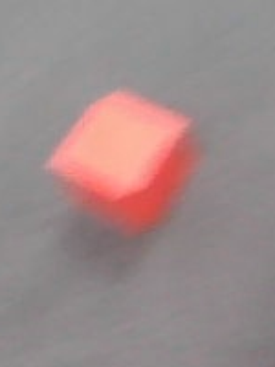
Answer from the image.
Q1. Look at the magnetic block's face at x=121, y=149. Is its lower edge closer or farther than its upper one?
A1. closer

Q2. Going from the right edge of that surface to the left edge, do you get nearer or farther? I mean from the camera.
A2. farther

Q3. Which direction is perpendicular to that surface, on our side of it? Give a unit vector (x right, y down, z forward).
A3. [-0.14, -0.47, -0.87]

